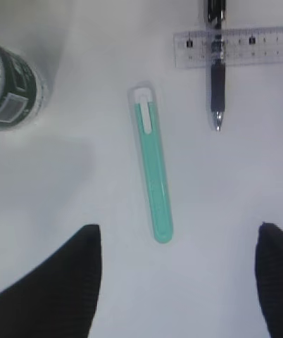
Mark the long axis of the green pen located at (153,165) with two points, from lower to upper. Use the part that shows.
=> (165,243) and (141,87)
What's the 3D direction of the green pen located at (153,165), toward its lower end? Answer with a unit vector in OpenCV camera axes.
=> [0.15, 0.99, 0.03]
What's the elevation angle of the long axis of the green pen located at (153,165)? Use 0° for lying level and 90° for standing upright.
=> 1 degree
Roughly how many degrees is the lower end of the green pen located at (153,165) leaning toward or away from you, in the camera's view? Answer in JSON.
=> {"direction": "away", "degrees": 2}
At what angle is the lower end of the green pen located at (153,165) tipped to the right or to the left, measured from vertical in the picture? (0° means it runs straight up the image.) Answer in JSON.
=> {"direction": "right", "degrees": 9}
